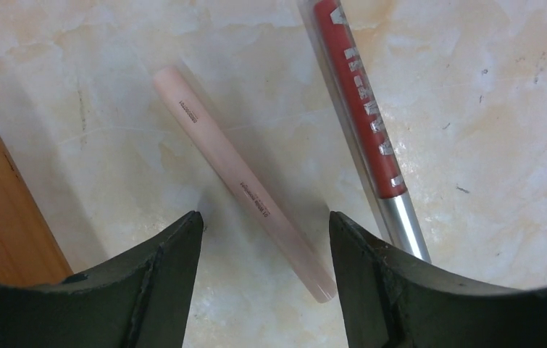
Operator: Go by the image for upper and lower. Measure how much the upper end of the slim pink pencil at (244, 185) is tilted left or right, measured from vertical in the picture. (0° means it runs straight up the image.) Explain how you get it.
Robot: Ends: upper (157, 72); lower (332, 297)
Result: Left by 38 degrees.
